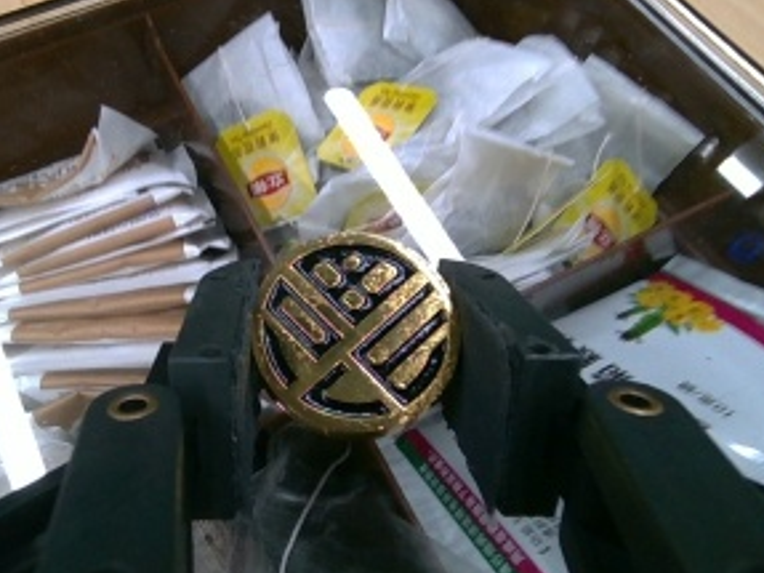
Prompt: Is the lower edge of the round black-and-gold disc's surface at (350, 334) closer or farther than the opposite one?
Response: Closer.

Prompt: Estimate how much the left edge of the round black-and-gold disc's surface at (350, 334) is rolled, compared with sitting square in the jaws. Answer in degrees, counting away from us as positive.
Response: 6

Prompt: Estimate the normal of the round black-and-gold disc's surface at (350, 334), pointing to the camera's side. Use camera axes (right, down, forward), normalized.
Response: (0.04, -0.45, -0.89)

